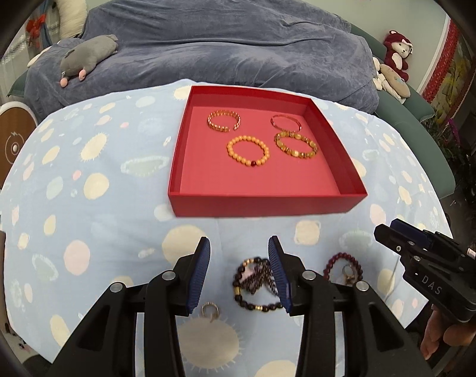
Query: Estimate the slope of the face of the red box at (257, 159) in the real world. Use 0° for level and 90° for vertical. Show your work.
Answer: Normal (right, down, forward): x=0.13, y=-0.55, z=-0.83
Up: x=0.13, y=-0.55, z=-0.82
Result: 0°.
